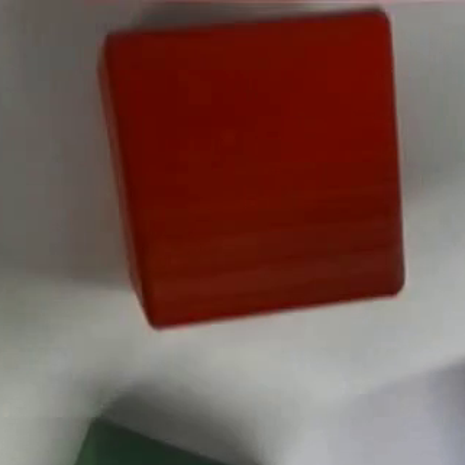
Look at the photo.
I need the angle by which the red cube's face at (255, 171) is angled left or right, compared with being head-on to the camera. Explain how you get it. Normal (right, down, forward): x=0.16, y=0.10, z=-0.98
Result: 11 degrees right
